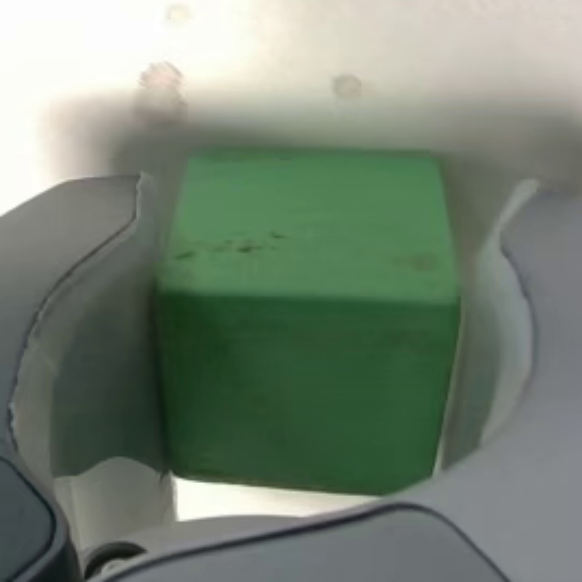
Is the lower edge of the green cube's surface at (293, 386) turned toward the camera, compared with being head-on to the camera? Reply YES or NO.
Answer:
NO
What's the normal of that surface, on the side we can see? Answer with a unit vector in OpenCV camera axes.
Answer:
(-0.01, 0.50, -0.86)
